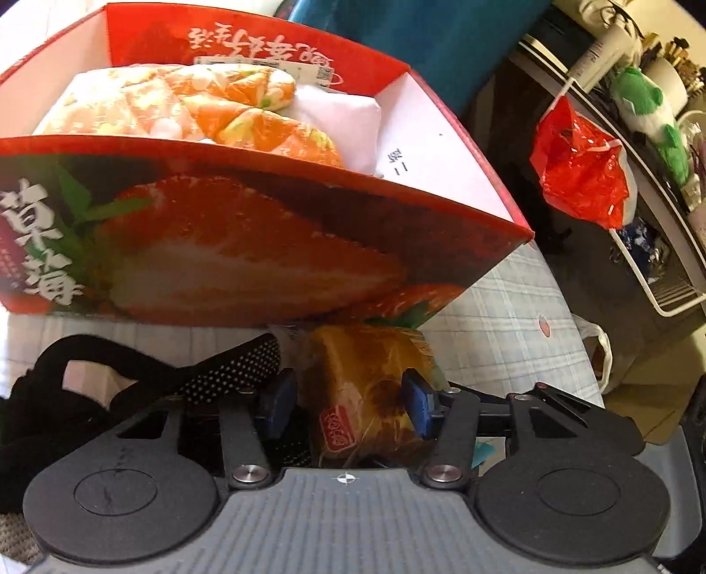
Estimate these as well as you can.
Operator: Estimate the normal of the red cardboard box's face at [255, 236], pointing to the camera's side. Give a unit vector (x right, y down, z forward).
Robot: (0.19, 0.86, -0.47)
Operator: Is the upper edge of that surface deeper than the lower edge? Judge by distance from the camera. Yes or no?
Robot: no
